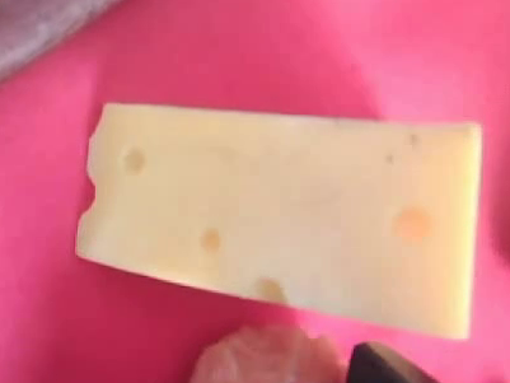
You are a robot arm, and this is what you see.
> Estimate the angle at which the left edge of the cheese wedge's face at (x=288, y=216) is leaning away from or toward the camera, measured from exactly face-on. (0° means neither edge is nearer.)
away by 19 degrees
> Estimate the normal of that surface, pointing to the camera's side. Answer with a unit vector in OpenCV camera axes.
x=-0.37, y=-0.10, z=-0.92
